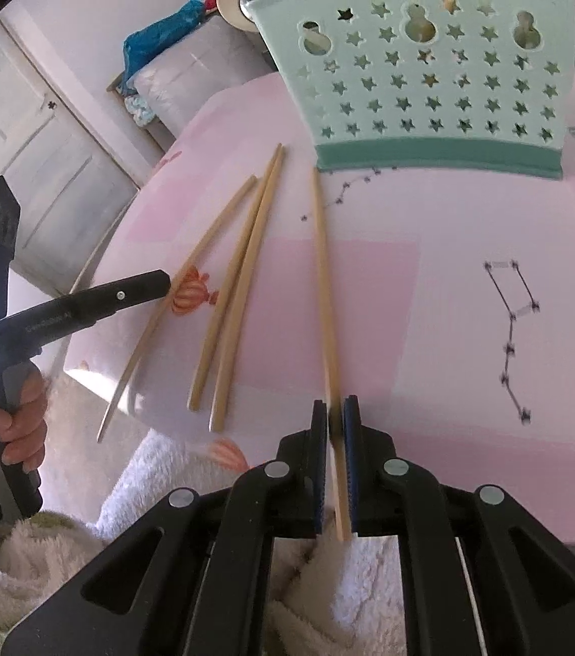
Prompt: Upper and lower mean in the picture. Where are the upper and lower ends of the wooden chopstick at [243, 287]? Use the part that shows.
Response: [285, 145] and [215, 432]

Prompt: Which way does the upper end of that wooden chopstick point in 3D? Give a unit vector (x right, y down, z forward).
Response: (0.13, -0.91, 0.40)

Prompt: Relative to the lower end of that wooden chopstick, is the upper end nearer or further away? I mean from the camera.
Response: Further away.

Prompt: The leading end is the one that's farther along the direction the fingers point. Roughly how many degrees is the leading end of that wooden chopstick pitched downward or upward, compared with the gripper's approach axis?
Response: 52° up.

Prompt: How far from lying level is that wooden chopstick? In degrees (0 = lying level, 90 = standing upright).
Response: 1°.

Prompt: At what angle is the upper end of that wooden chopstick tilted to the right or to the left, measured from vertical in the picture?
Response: 14° right.

